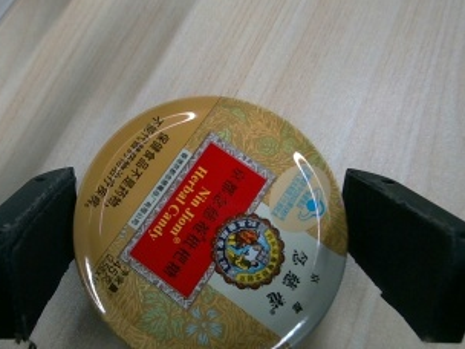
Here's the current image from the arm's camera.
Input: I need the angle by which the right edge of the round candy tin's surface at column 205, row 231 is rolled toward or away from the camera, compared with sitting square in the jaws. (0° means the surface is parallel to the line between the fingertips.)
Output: 1 degree toward.
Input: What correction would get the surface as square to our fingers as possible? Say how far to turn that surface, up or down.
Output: Turn it 31 degrees down.
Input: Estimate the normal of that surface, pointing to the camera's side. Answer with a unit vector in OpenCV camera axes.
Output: x=0.14, y=-0.20, z=-0.97
